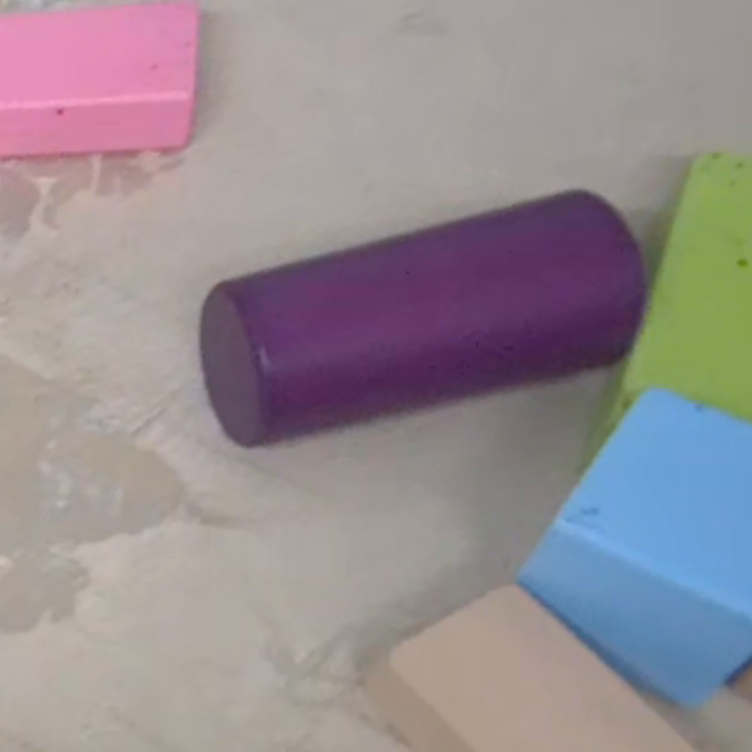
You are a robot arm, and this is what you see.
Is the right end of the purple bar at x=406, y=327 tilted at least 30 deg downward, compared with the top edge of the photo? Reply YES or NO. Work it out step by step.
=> Ends: right x=644, y=268; left x=204, y=377
Result: NO
